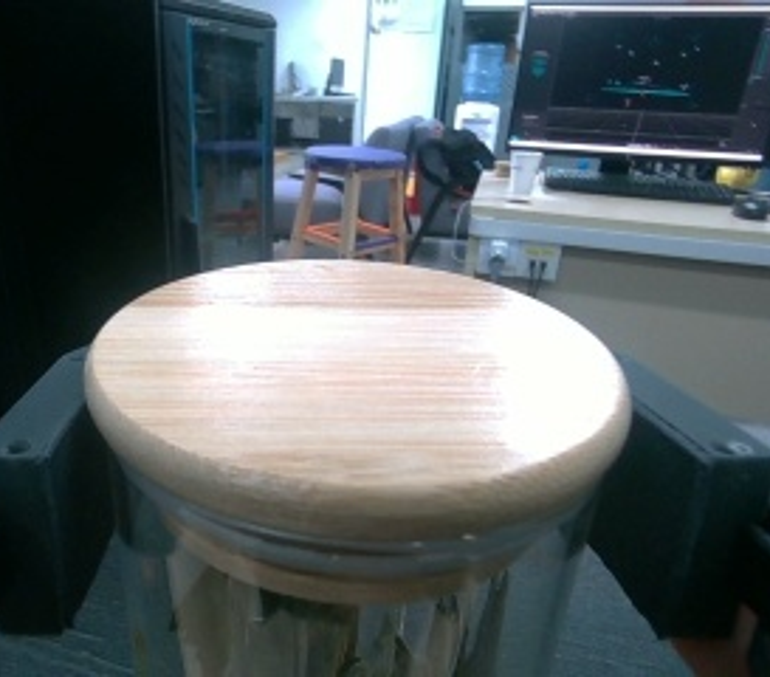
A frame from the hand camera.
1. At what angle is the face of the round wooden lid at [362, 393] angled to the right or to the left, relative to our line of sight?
8 deg right.
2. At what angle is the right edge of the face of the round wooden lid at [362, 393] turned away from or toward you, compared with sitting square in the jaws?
1 deg away.
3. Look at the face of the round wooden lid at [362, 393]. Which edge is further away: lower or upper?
Upper.
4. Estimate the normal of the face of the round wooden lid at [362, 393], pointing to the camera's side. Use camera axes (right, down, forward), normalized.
[0.09, -0.89, -0.45]
